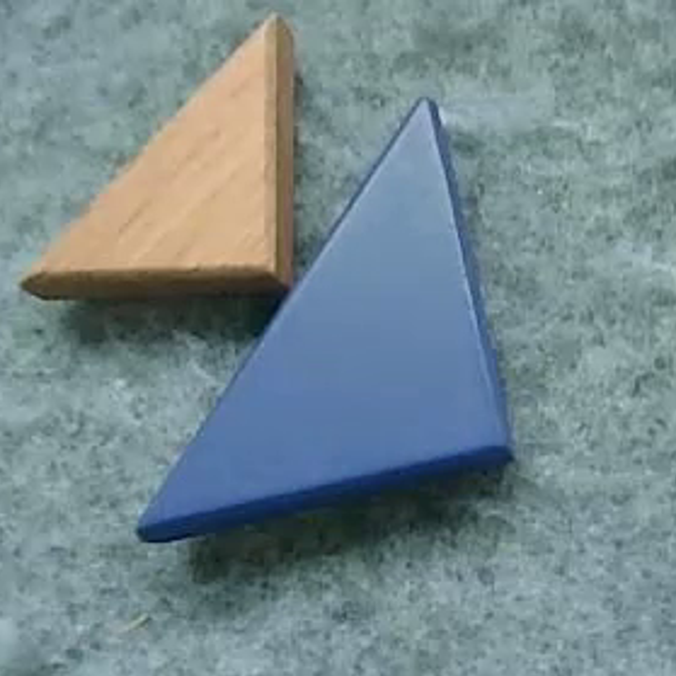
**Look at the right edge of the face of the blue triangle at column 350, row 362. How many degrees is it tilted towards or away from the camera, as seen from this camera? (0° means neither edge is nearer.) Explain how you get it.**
Normal (right, down, forward): (-0.28, -0.33, -0.90)
Result: towards the camera by 17 degrees

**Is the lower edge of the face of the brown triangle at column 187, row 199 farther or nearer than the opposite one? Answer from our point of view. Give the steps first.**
Normal (right, down, forward): (-0.29, -0.31, -0.91)
Result: nearer

